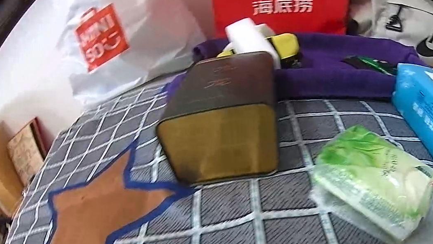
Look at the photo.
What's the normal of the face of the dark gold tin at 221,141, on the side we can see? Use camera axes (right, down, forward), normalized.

x=-0.11, y=0.54, z=-0.84

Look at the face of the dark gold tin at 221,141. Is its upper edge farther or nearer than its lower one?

Nearer.

